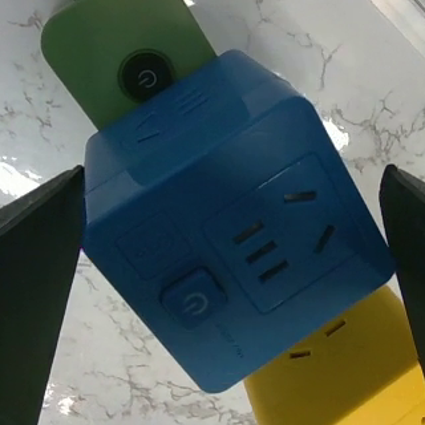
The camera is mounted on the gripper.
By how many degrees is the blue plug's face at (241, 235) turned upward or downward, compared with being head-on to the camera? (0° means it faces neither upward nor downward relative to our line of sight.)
down by 28°
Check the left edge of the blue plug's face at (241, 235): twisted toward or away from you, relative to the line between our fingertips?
toward
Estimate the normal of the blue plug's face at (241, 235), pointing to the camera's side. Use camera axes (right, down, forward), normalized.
x=0.15, y=0.42, z=-0.89
